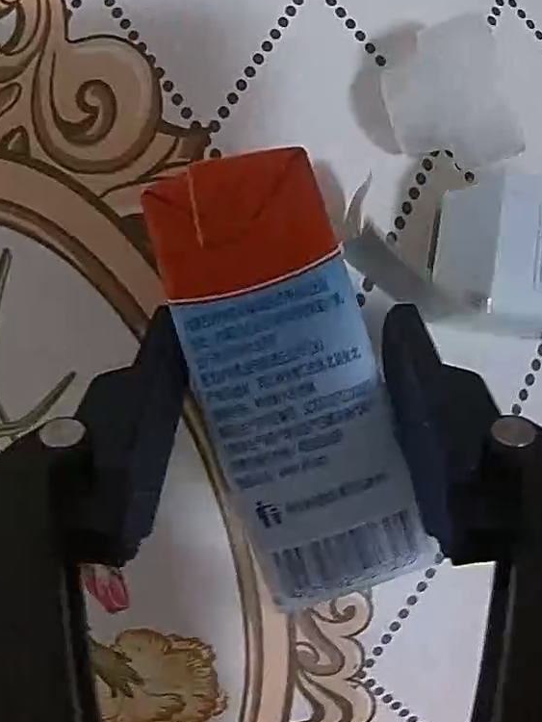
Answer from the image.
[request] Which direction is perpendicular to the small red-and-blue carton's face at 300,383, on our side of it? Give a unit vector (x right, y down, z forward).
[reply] x=-0.01, y=0.10, z=-0.99
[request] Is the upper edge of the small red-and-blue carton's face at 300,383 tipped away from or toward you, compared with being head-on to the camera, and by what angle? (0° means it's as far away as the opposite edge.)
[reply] Toward by 8°
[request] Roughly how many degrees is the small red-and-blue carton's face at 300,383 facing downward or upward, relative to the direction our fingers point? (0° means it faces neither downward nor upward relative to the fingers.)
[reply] Up by 29°
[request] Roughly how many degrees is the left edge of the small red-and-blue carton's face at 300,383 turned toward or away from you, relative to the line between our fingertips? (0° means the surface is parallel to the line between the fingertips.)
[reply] 0°
